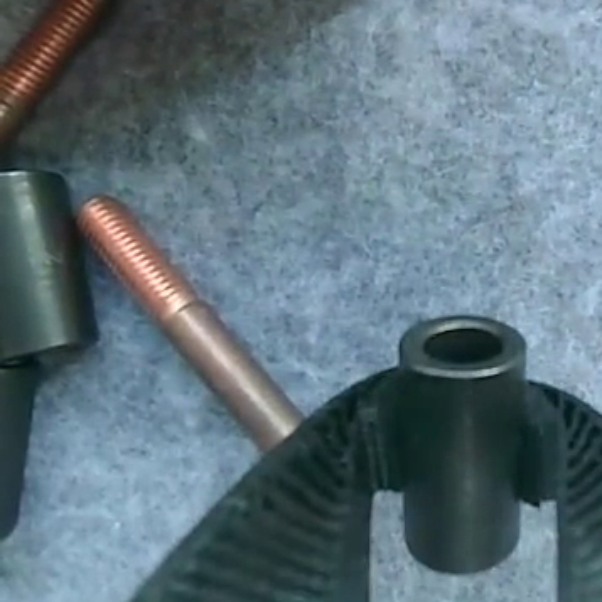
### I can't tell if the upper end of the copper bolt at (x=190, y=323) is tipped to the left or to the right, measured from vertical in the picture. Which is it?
To the left.

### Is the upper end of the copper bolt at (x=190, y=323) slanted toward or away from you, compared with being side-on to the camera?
Away from me.

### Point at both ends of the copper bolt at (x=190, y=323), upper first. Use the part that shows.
(x=88, y=201) and (x=285, y=438)

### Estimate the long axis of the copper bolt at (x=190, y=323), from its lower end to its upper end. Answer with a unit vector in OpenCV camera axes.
[-0.62, -0.75, 0.23]

